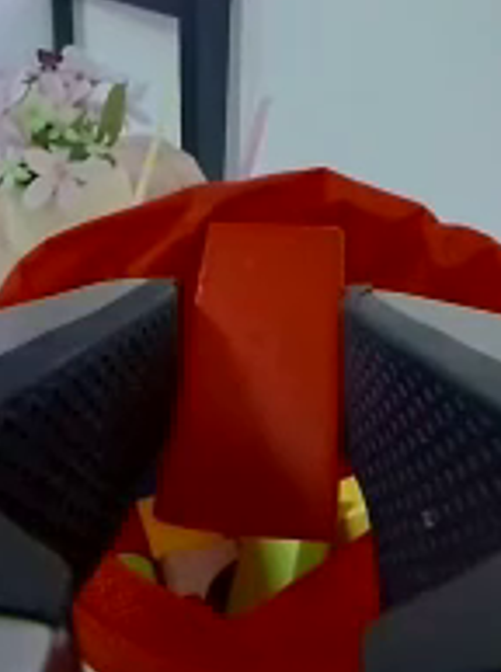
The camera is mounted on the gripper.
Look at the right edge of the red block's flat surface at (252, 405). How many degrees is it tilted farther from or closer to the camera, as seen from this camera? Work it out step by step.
Normal (right, down, forward): x=-0.06, y=-0.17, z=-0.98
Result: 3° closer.
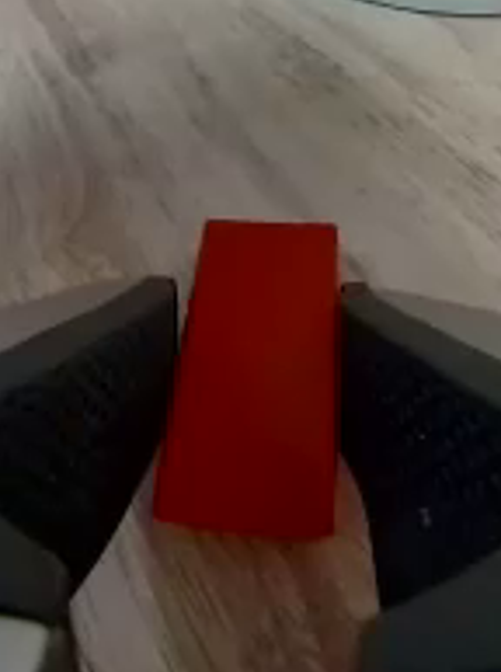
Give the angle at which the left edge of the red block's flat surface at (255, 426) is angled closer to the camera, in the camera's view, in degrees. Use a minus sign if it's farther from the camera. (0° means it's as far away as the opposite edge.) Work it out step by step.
Normal (right, down, forward): x=-0.01, y=-0.53, z=-0.85
Result: 0
